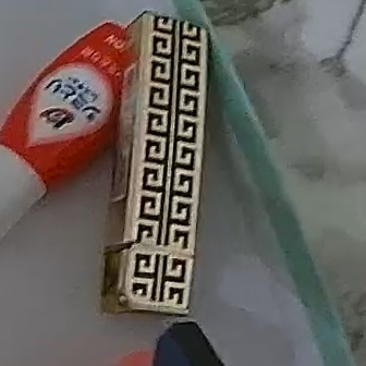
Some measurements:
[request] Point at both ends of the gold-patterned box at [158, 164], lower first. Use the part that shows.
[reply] [141, 314] and [168, 14]
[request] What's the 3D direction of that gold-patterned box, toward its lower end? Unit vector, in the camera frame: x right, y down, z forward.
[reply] (-0.08, 0.97, -0.23)
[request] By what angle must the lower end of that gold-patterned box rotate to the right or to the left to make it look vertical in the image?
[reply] Turn it right by 5 deg.
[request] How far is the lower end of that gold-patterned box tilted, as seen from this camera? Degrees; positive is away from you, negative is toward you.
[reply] -15
